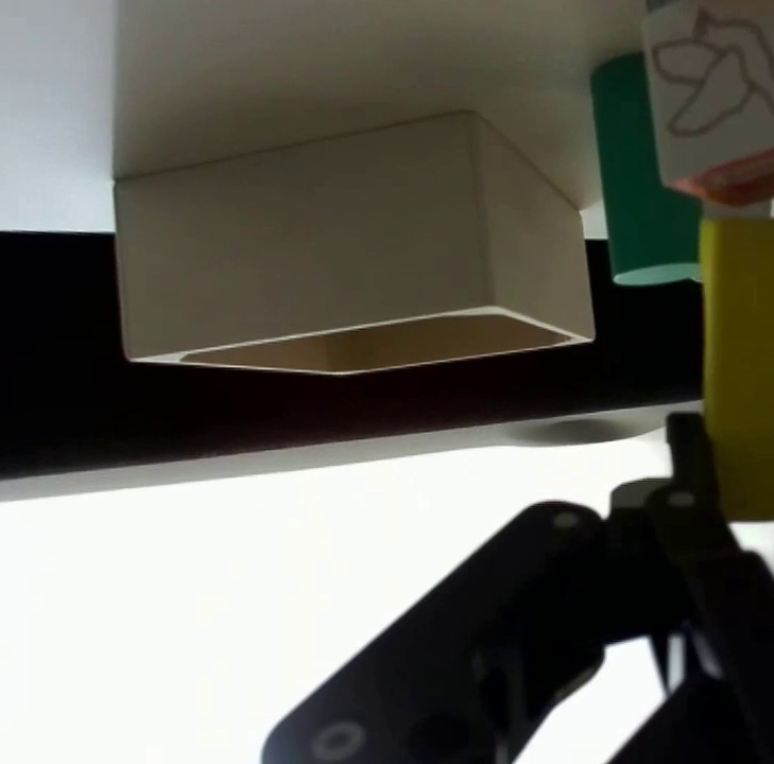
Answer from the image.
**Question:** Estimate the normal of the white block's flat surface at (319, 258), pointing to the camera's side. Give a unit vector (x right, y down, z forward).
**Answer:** [-0.46, -0.09, -0.88]

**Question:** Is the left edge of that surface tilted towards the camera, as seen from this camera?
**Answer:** no

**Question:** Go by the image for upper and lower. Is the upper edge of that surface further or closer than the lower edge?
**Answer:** further

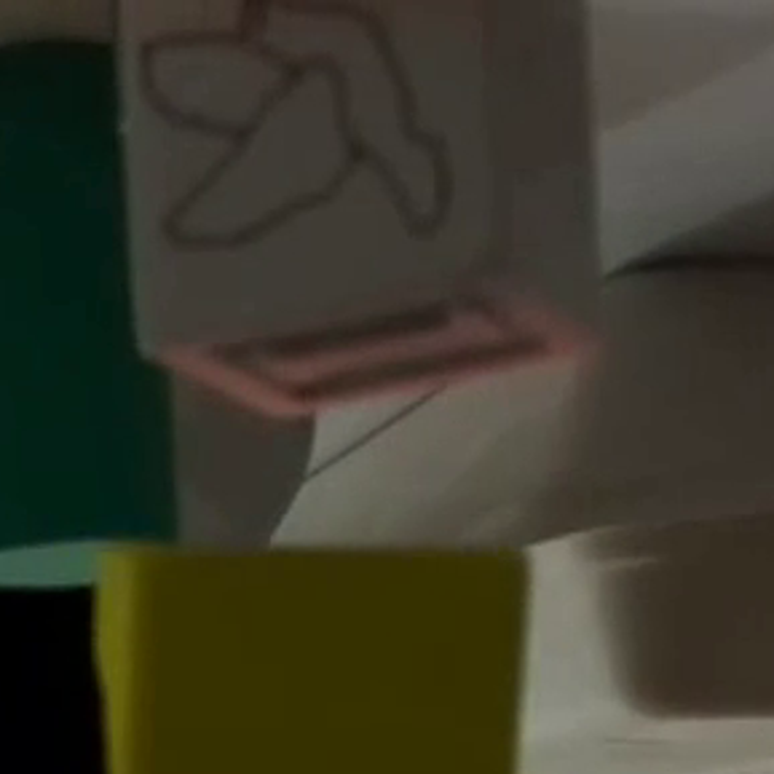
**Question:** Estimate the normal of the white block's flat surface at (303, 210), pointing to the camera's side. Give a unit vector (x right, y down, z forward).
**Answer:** [-0.15, -0.27, -0.95]

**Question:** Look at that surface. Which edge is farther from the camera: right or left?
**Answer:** left

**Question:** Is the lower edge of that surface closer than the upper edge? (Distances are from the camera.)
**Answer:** yes

